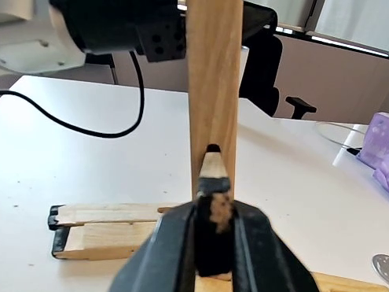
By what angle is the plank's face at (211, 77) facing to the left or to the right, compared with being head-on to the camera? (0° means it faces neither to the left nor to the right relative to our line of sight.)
right by 6 degrees
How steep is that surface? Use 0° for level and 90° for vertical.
71 degrees
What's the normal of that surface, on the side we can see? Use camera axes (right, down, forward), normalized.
[0.03, 0.10, -0.99]
